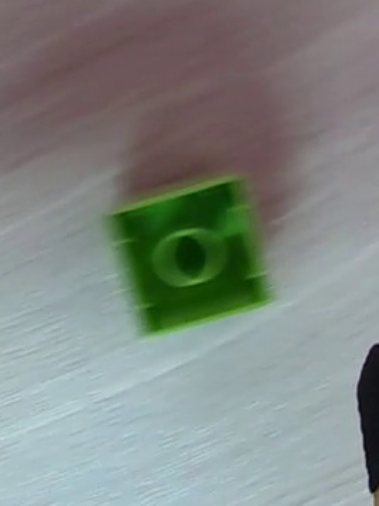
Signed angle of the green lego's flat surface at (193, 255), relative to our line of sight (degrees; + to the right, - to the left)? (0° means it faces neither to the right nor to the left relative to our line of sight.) -1
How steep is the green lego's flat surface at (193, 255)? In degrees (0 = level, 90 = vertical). 5 degrees
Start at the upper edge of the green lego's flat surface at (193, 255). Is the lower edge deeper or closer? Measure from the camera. deeper
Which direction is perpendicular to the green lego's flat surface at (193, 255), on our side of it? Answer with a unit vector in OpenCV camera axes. x=-0.03, y=0.16, z=-0.99
